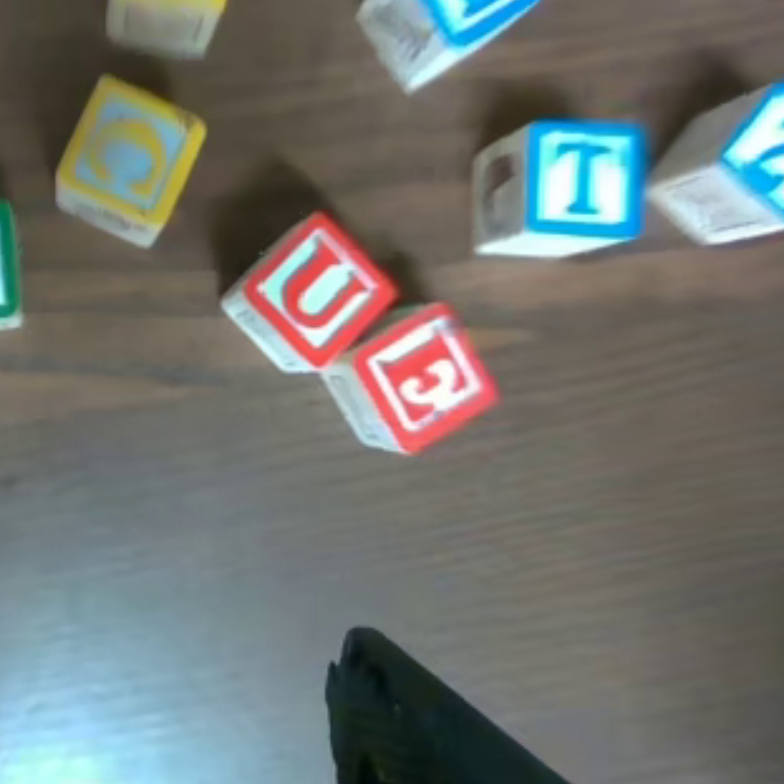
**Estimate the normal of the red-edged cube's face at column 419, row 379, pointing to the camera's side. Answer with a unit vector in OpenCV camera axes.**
(0.39, 0.03, -0.92)

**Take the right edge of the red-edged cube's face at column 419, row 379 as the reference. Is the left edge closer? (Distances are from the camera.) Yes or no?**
Yes

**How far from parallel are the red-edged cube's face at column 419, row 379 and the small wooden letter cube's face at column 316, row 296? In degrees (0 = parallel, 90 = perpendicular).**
2°

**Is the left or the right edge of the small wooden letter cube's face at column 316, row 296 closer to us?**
Left

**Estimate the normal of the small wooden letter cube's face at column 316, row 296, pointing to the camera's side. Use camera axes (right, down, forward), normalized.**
(0.37, 0.03, -0.93)

